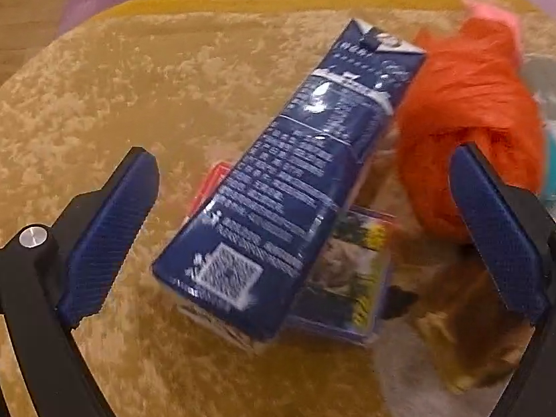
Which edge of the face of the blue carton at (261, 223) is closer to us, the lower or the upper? the lower edge
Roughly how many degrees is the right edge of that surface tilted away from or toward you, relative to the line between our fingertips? 5 degrees away from me
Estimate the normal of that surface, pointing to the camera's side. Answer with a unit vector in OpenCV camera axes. x=0.05, y=-0.40, z=-0.92
